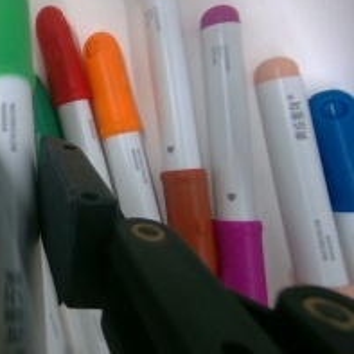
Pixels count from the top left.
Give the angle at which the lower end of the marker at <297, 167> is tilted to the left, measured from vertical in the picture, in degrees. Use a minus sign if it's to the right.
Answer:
-13
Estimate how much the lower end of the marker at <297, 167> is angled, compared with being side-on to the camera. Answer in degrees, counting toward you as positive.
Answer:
-1
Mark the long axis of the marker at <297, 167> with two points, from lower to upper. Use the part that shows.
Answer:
<325, 286> and <273, 58>
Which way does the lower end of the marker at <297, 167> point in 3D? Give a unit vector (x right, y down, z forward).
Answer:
[0.13, 0.99, 0.01]
